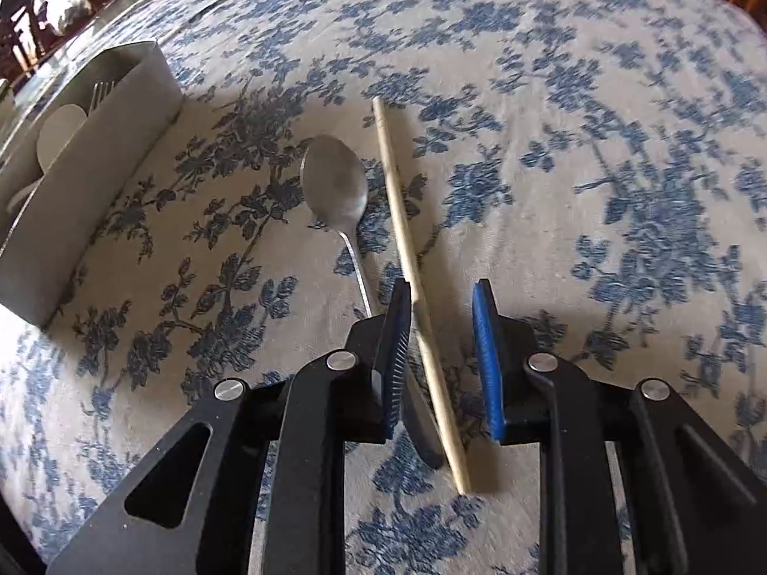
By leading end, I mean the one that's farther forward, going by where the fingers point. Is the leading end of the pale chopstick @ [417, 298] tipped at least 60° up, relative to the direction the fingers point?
No.
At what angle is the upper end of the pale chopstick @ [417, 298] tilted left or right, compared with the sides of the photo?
Left by 13°.
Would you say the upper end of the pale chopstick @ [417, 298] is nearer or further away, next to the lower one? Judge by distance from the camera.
Further away.
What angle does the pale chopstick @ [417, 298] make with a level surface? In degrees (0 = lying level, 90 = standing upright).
0°.
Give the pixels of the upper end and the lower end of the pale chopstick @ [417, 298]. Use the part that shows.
[376, 98] and [466, 494]
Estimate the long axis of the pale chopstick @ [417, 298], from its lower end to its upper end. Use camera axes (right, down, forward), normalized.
(-0.15, -0.90, 0.41)
